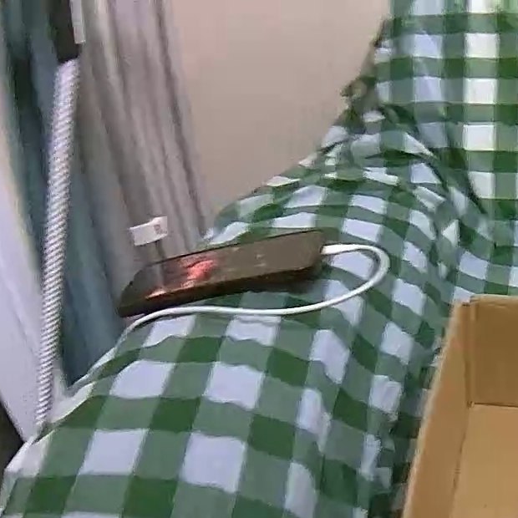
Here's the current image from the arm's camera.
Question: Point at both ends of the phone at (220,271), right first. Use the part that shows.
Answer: (326,249) and (116,301)

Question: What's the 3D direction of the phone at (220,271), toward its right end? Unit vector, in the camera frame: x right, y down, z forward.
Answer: x=0.98, y=-0.17, z=-0.14

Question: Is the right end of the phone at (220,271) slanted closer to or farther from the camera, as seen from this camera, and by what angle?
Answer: Closer to the camera by 12 deg.

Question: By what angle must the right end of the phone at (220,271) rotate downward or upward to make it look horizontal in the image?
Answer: Turn it downward by 14 deg.

